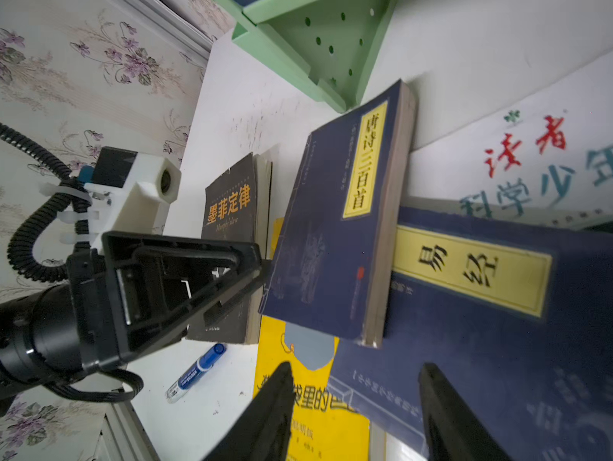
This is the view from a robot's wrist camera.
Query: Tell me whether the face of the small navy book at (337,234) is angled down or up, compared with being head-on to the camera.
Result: up
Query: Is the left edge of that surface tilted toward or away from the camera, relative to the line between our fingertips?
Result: away from the camera
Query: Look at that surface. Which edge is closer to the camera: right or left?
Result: the right edge
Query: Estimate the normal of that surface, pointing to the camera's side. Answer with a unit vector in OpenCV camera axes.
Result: [-0.77, -0.36, -0.53]
